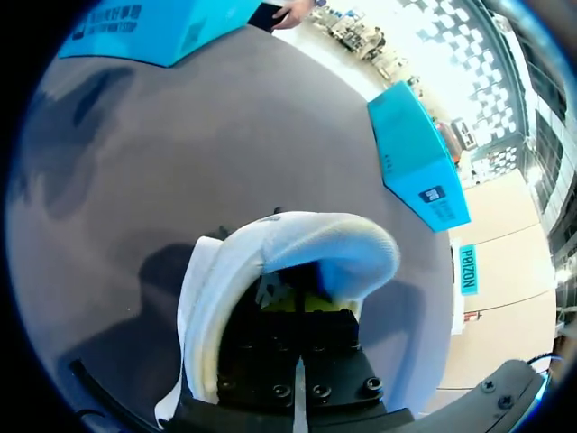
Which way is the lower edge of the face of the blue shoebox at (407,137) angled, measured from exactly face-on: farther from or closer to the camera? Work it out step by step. Normal (right, down, forward): x=-0.85, y=-0.30, z=-0.43
Result: Closer
